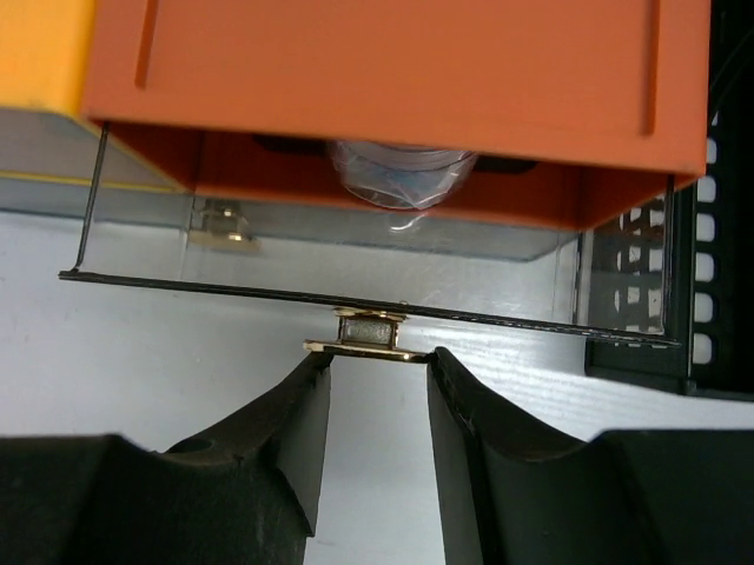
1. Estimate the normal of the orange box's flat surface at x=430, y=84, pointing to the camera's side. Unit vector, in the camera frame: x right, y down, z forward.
x=-0.02, y=-0.12, z=-0.99
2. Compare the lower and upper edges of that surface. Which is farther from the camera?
The upper edge
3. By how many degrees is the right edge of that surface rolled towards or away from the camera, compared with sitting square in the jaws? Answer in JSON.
{"direction": "towards", "degrees": 1}
